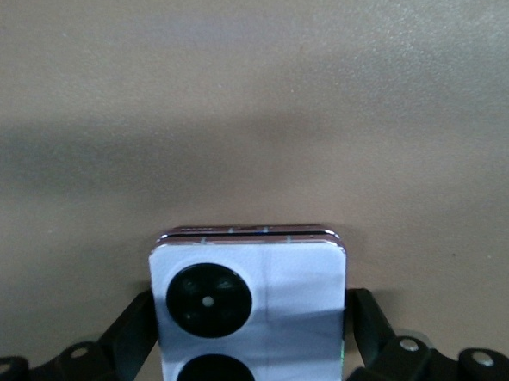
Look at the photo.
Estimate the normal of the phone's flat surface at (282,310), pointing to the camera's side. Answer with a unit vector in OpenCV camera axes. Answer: x=-0.04, y=0.25, z=-0.97
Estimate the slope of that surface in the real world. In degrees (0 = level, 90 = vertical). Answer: 3 degrees.
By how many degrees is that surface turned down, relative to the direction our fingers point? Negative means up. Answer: 6
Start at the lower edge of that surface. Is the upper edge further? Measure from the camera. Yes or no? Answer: No.
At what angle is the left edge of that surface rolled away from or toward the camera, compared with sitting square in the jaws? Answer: 1 degree toward.
